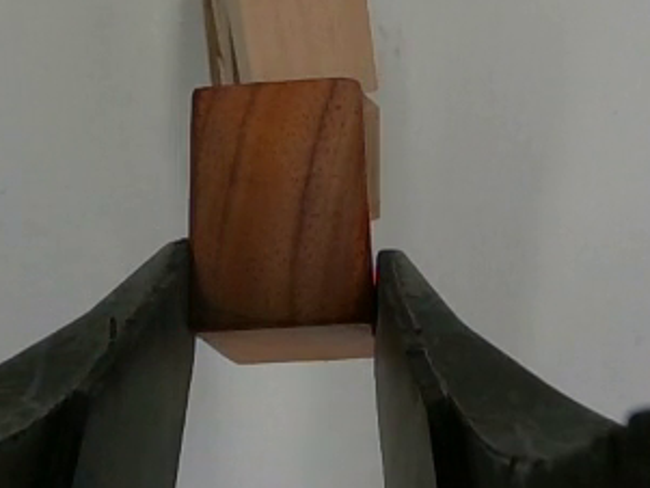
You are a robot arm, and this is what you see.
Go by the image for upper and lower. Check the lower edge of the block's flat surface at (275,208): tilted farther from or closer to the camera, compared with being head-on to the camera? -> closer
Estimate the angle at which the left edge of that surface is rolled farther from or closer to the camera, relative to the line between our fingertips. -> 2 degrees farther
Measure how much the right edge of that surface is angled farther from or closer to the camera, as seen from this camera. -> 5 degrees closer
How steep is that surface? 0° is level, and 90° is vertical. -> 39 degrees
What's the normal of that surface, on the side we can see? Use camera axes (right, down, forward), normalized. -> (-0.03, -0.23, -0.97)
